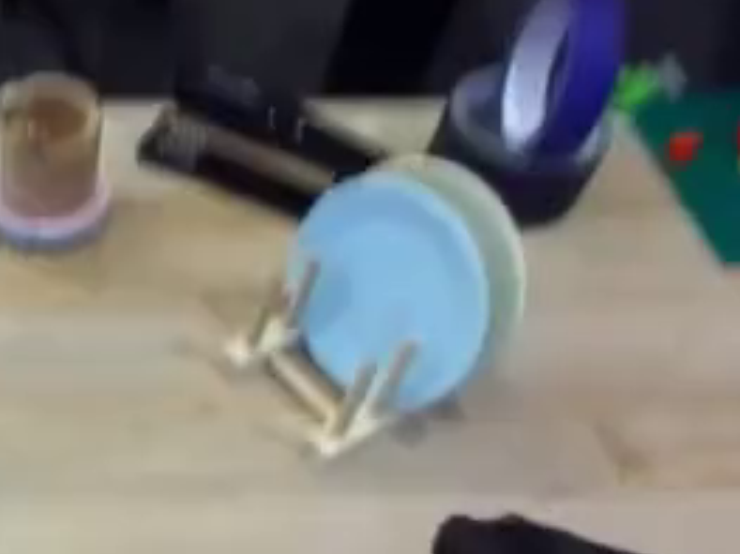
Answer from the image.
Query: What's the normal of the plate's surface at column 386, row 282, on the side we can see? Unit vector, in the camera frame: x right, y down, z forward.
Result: x=-0.60, y=0.24, z=-0.76
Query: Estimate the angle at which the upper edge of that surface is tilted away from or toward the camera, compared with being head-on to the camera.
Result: Toward the camera by 18°
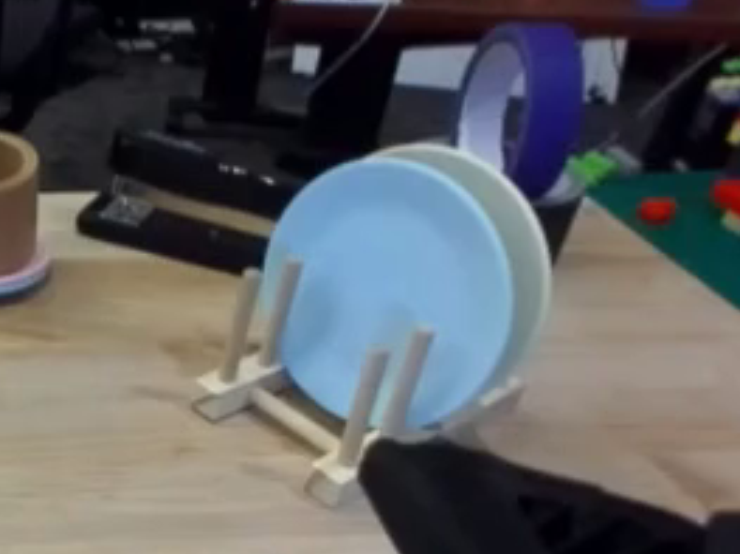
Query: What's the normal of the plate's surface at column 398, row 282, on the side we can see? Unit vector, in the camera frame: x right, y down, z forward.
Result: x=-0.53, y=0.11, z=-0.84
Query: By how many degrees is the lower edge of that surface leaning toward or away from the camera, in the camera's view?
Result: Away from the camera by 8°
